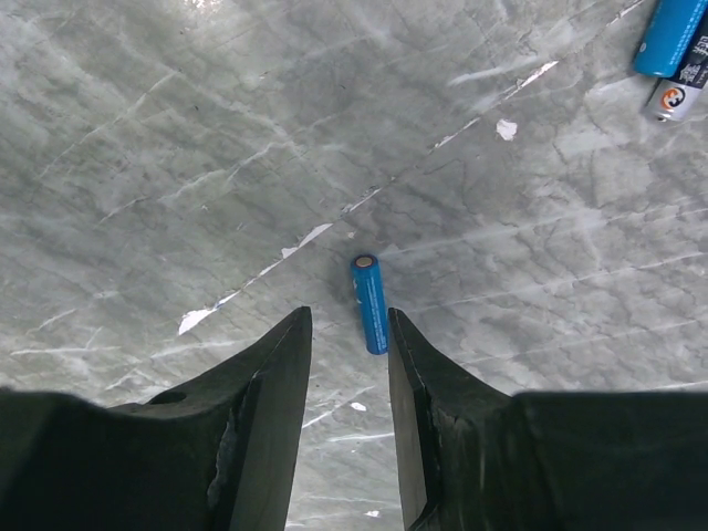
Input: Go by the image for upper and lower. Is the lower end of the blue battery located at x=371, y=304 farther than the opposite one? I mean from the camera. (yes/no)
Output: Yes.
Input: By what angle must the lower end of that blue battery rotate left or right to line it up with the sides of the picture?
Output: Turn it left by 10°.
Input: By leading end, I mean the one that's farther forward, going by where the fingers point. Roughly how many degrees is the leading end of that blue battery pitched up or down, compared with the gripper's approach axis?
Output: Up by 74°.
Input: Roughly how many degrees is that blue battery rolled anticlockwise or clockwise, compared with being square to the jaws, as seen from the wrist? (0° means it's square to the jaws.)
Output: Anticlockwise by 8°.
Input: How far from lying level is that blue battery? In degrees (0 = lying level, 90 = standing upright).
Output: 1°.
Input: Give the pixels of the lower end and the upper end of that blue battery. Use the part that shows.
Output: x=379, y=354 and x=362, y=254
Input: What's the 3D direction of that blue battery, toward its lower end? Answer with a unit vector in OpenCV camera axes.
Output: [0.15, 0.82, 0.55]
